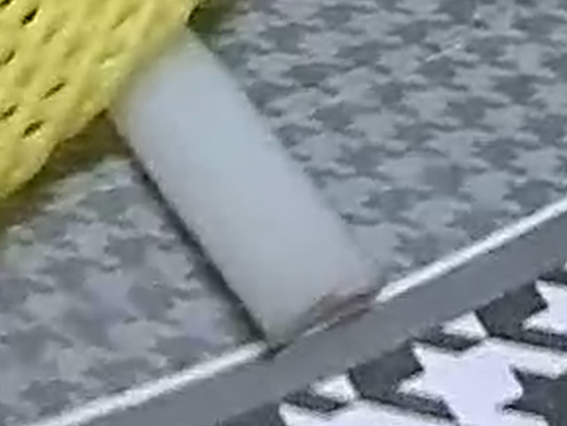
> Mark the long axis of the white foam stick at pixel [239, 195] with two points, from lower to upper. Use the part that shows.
[335, 323] and [145, 64]
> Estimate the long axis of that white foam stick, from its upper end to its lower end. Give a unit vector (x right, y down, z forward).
[0.56, 0.77, -0.31]
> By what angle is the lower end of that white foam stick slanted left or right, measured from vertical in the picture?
Right by 36 deg.
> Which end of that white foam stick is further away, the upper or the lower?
The upper end.
